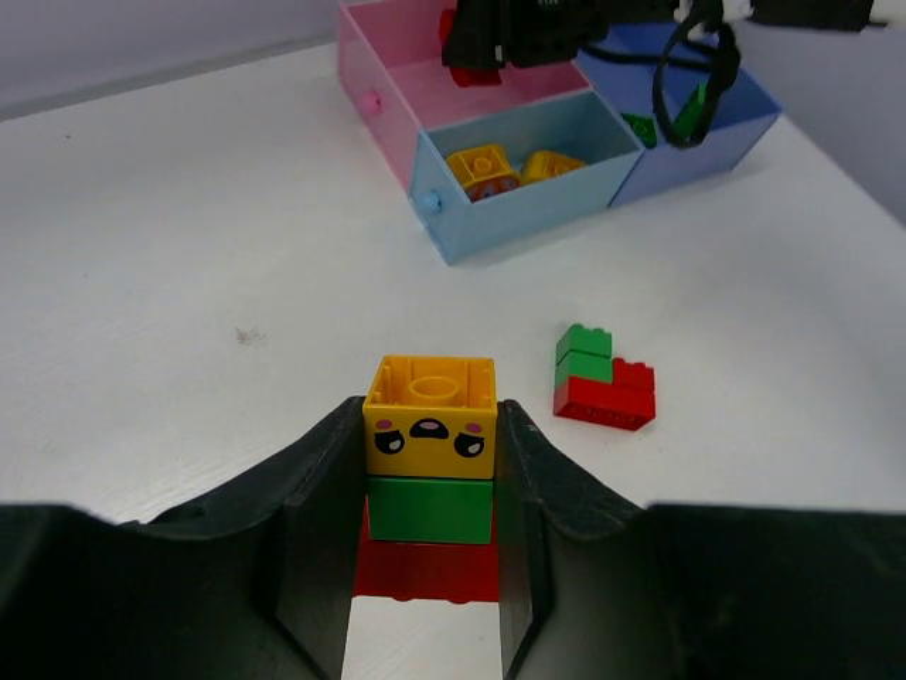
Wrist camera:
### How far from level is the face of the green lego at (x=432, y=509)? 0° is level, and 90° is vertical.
49°.

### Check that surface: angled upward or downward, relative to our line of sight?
Down.

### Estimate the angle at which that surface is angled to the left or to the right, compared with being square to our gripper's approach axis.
Left by 4°.

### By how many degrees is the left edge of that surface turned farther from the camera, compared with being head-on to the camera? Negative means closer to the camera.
7

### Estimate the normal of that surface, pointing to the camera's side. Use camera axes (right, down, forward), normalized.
x=-0.06, y=0.35, z=-0.94

